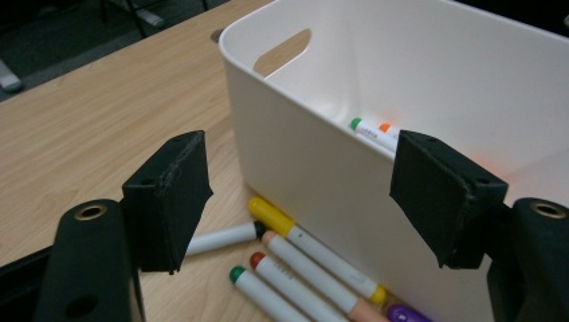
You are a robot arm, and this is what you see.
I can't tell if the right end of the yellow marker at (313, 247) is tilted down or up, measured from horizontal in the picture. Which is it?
down
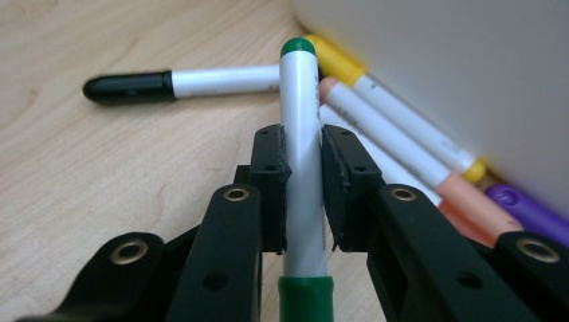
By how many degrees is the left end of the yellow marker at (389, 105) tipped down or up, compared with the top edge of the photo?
up by 39 degrees
